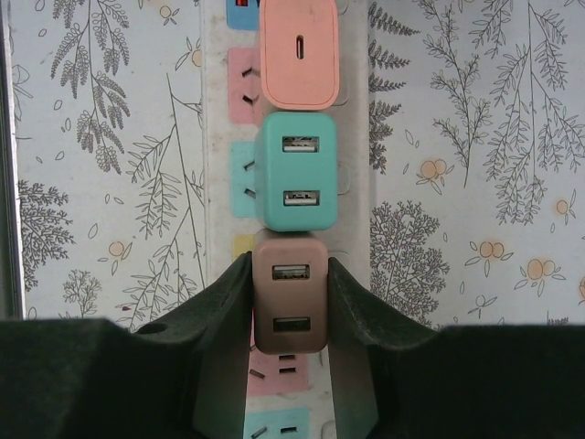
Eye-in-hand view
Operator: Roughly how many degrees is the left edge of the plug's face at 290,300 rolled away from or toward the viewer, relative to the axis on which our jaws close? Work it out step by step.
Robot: Normal (right, down, forward): [0.06, 0.05, -1.00]
Line between the fingertips: [1.00, 0.00, -0.01]
Result: toward the viewer by 4 degrees
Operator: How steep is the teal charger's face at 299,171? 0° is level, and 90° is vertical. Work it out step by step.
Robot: Normal (right, down, forward): [0.13, 0.04, -0.99]
Up: [0.16, 0.05, -0.99]
Result: 1 degree
